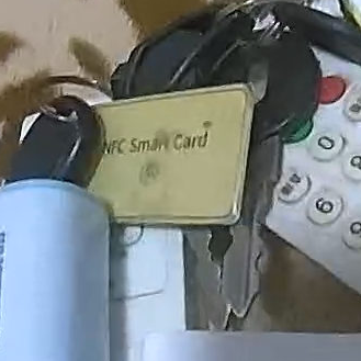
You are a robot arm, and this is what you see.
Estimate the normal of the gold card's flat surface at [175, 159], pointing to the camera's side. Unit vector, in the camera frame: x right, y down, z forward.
(-0.50, -0.33, -0.80)

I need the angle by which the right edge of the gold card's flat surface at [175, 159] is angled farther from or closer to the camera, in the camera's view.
33° closer to the camera.

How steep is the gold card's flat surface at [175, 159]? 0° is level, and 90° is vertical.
12°.

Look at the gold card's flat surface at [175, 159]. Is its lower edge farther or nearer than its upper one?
Nearer.

